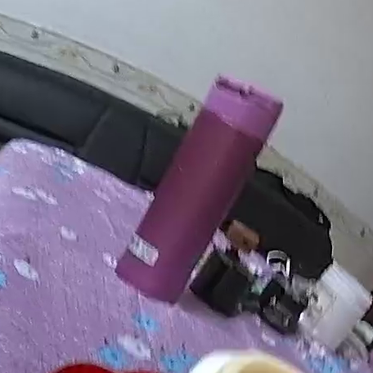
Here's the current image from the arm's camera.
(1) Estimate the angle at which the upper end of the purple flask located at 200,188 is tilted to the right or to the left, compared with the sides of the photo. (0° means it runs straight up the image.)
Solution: Right by 27°.
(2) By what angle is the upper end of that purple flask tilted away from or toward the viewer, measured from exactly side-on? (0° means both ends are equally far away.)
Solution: 0°.
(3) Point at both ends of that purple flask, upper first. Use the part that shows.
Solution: 252,83 and 143,293
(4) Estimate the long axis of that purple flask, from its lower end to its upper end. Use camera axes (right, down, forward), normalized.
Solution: (0.48, -0.88, 0.00)
